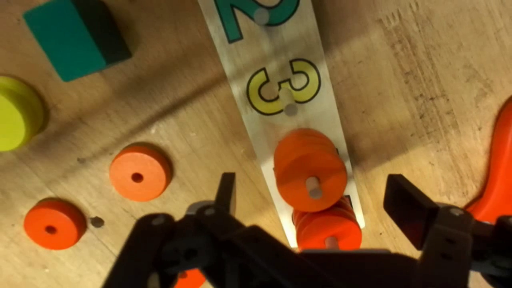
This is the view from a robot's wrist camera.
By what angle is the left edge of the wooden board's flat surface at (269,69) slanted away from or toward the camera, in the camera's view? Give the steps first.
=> Normal (right, down, forward): x=0.01, y=0.37, z=-0.93
Result: 3 deg toward.
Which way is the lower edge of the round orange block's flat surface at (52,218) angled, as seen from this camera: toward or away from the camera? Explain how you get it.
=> Normal (right, down, forward): x=0.01, y=0.35, z=-0.94
Result: Away.
